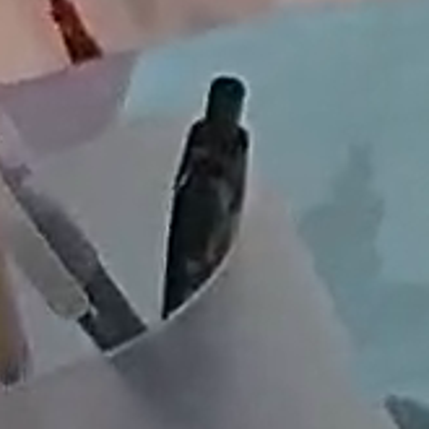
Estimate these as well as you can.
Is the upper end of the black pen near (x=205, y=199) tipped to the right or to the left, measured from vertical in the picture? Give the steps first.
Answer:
Ends: upper (x=233, y=79); lower (x=180, y=319)
Result: to the right
